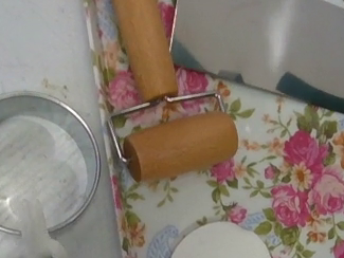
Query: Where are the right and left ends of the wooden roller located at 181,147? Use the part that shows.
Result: 236,131 and 127,163
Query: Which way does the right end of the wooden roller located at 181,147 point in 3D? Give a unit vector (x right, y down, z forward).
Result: (0.91, -0.25, 0.34)
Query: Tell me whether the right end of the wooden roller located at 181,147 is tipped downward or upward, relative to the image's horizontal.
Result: Up.
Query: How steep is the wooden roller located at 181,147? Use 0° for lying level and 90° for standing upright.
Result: 1°.
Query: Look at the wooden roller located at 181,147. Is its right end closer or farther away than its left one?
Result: Farther away.
